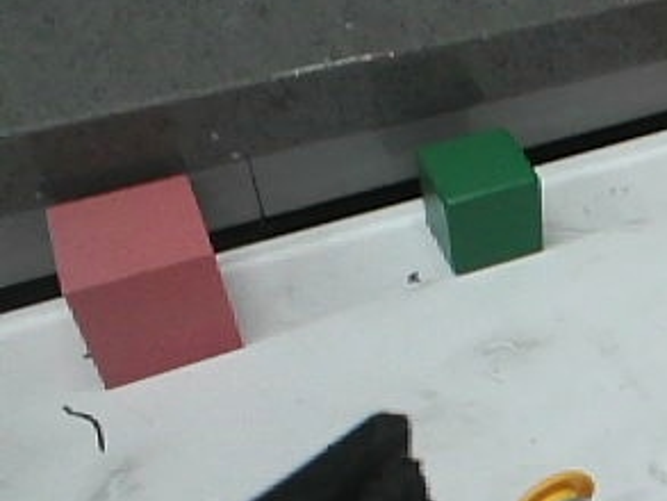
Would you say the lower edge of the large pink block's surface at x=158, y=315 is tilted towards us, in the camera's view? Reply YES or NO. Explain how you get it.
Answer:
Normal (right, down, forward): [0.26, 0.60, -0.75]
Result: NO
